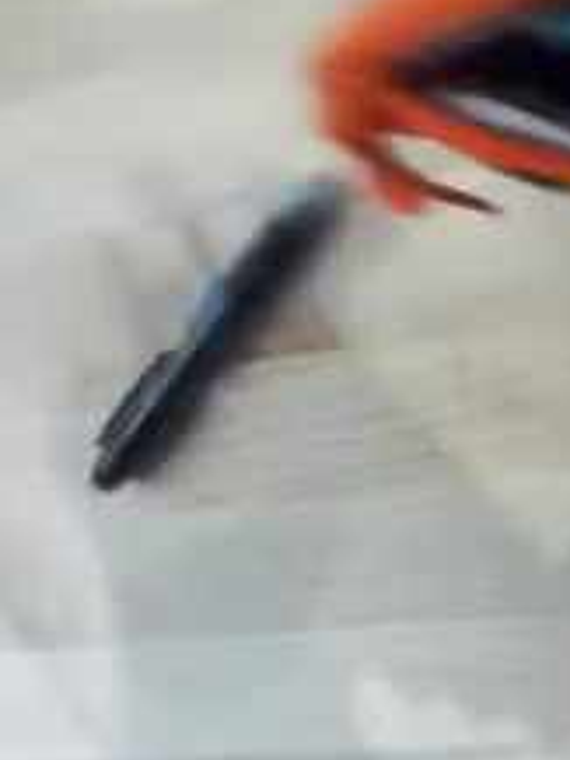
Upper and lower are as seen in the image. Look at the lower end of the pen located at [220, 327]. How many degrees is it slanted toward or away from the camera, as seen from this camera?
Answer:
away by 39 deg
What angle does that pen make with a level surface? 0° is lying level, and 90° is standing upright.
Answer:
3 deg
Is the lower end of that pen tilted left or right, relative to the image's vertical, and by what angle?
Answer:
left by 37 deg
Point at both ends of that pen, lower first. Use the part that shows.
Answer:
[98, 487] and [332, 179]
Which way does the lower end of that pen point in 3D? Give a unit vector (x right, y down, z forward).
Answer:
(-0.43, 0.65, 0.63)
